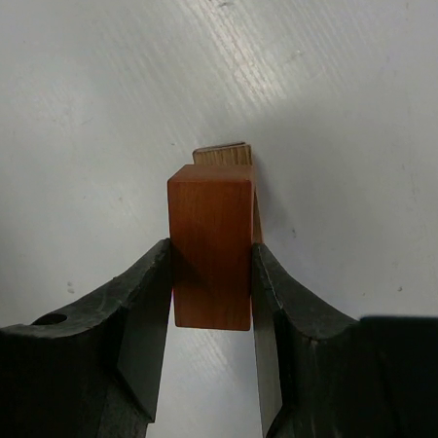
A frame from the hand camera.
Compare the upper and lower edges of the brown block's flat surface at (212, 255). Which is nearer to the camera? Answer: The upper edge.
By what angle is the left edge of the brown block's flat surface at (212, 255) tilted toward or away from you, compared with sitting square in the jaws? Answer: 6° away from me.
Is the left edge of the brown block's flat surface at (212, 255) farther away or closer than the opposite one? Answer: Farther away.
